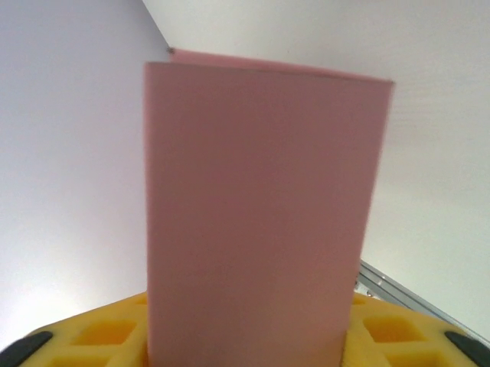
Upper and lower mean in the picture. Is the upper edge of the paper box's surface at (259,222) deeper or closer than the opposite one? closer
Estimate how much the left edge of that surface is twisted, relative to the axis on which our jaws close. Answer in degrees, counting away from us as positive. -6
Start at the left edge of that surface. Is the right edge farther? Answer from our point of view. yes
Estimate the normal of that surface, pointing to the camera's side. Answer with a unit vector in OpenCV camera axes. (0.09, 0.21, -0.97)
